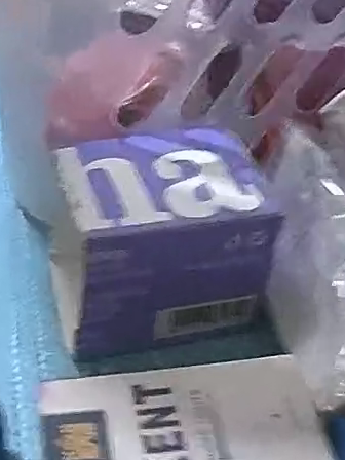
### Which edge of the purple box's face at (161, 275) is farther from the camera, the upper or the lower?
Lower

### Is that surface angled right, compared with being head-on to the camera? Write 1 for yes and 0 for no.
1

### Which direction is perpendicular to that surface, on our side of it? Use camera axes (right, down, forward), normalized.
(0.21, 0.61, -0.77)

